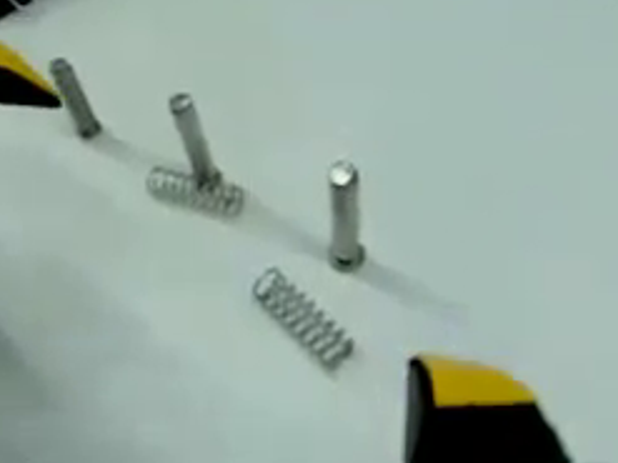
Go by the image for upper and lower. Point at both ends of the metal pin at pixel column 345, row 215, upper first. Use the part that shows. column 341, row 161 and column 347, row 269
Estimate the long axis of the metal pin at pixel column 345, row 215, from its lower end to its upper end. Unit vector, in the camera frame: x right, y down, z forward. [-0.09, -0.60, -0.80]
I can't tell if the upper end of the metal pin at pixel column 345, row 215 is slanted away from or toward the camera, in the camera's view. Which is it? toward the camera
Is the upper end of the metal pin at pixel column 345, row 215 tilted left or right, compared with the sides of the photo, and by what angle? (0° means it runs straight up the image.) left by 3°
